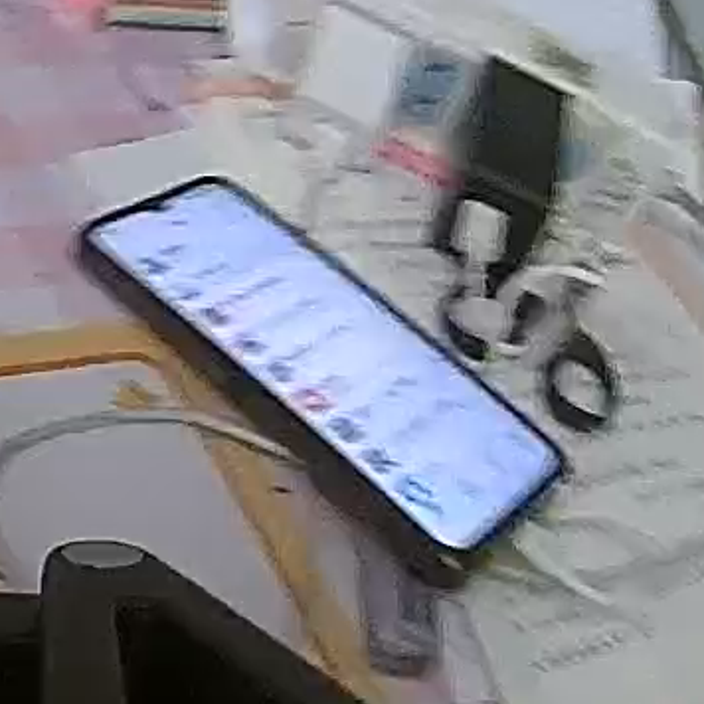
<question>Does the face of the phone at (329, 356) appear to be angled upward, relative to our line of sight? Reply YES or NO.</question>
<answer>YES</answer>
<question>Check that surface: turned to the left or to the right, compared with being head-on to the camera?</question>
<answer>To the right.</answer>
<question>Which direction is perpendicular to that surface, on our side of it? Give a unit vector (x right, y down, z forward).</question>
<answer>(0.35, -0.76, -0.54)</answer>
